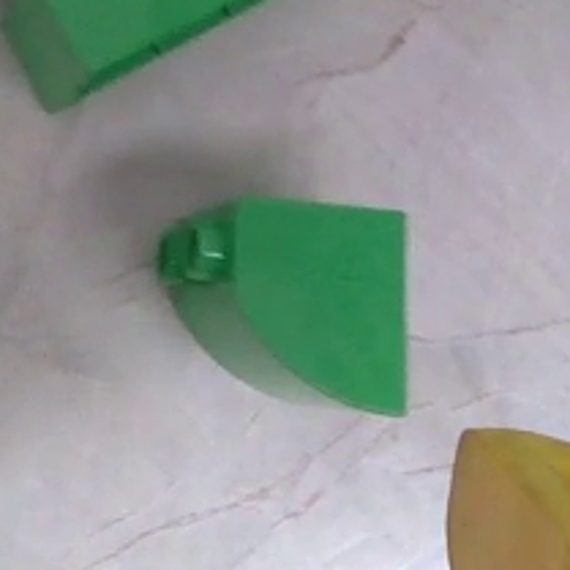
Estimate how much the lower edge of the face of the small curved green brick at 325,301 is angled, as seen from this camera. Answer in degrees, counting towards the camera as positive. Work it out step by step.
Normal (right, down, forward): (0.38, -0.05, -0.93)
Result: 2
